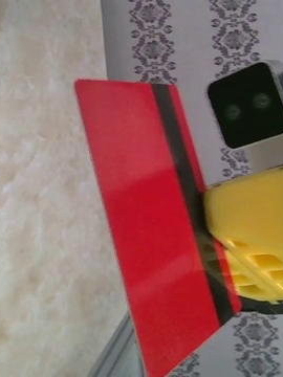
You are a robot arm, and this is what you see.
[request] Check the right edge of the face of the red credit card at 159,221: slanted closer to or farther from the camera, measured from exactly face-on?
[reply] Farther
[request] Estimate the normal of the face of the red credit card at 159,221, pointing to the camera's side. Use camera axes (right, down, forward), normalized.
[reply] [0.78, -0.15, -0.61]
